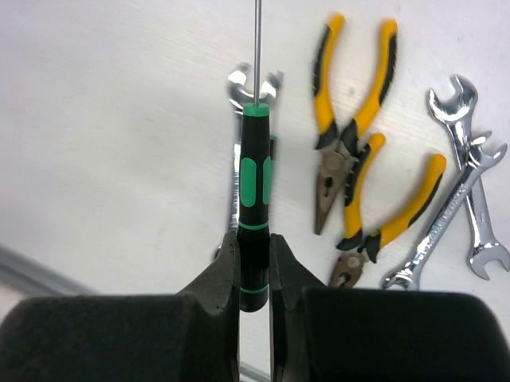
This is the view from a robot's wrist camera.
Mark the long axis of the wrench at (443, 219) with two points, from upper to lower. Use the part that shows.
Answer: (494, 134) and (396, 296)
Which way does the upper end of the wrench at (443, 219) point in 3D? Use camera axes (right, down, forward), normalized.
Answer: (0.37, -0.89, -0.27)
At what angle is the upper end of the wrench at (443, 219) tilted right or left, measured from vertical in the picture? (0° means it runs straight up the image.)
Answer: right by 31°
